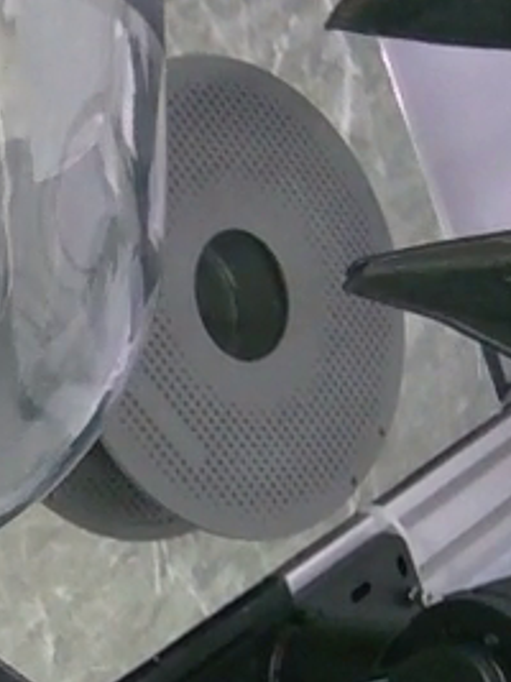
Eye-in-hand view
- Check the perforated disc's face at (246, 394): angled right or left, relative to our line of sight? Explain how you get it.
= Normal (right, down, forward): [0.76, -0.15, -0.64]
Result: Right
